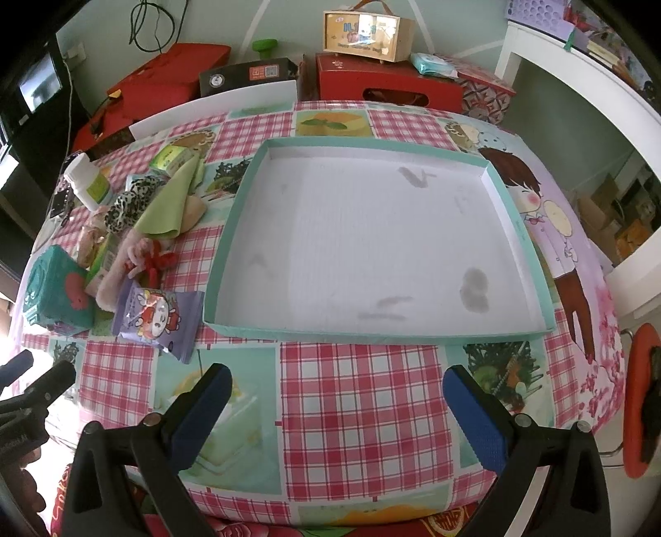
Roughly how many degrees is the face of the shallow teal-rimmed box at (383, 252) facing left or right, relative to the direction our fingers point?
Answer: 0°
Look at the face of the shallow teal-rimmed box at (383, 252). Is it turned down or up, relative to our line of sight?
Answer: Up
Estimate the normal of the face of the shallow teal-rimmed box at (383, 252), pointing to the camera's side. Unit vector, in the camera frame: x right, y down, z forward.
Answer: [-0.01, -0.50, -0.86]
